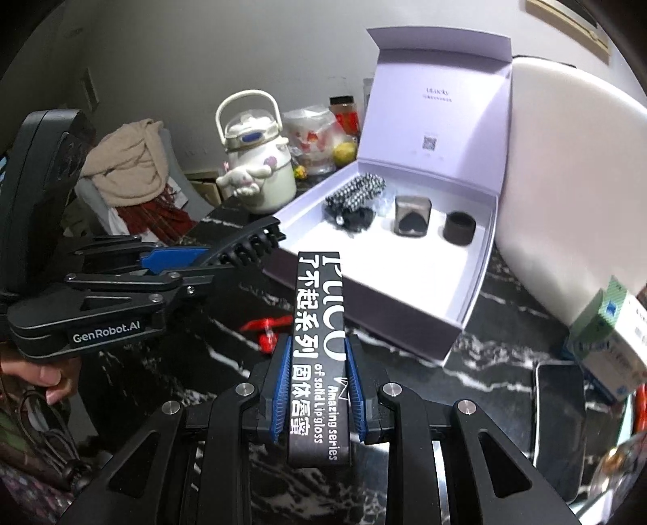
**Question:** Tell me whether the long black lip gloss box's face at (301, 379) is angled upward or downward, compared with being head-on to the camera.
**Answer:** Up

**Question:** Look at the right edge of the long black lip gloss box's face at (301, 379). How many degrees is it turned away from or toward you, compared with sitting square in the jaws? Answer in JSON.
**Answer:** {"direction": "away", "degrees": 1}

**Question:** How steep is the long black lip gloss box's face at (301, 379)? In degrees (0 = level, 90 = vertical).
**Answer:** 10°

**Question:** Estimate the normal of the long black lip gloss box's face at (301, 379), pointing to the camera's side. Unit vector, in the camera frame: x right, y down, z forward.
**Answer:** x=0.04, y=-0.70, z=-0.71

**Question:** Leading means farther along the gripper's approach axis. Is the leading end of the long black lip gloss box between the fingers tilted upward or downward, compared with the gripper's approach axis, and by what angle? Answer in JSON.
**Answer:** {"direction": "up", "degrees": 33}

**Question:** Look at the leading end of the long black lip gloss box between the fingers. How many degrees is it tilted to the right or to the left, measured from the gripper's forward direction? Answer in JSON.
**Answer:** {"direction": "right", "degrees": 1}

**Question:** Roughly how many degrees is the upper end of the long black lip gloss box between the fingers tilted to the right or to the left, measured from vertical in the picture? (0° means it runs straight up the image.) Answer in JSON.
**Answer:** {"direction": "right", "degrees": 1}

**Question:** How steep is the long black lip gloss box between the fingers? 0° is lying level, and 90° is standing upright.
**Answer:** 1°

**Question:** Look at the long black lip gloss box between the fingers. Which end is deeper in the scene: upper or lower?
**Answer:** Upper

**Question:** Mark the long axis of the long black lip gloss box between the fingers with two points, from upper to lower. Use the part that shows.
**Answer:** (320, 250) and (317, 467)

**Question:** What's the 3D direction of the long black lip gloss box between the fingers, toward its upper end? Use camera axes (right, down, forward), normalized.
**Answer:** x=0.00, y=-0.70, z=0.71

